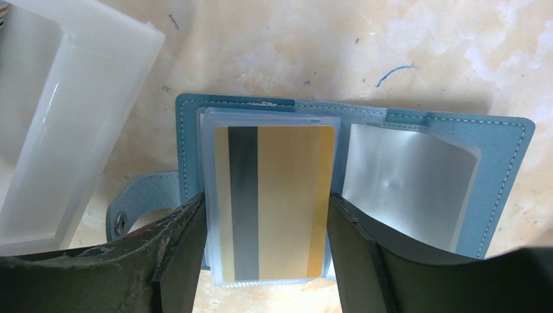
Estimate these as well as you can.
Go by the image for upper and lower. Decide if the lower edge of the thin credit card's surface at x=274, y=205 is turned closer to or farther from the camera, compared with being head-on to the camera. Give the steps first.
Normal (right, down, forward): [0.06, 0.29, -0.96]
Result: Farther from the camera

